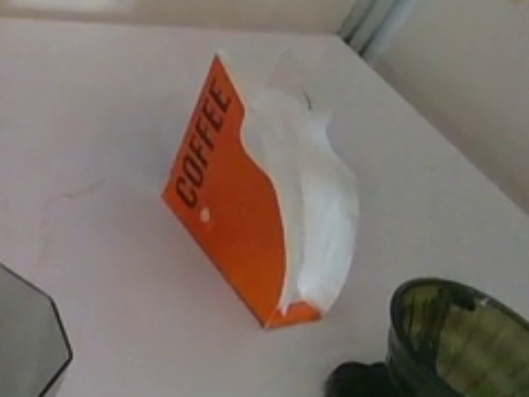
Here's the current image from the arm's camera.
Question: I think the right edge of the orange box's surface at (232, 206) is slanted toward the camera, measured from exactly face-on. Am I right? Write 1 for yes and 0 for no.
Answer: 1

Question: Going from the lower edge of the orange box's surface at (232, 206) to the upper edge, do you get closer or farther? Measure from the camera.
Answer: closer

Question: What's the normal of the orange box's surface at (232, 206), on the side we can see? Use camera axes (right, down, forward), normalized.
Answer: x=-0.75, y=0.21, z=-0.63

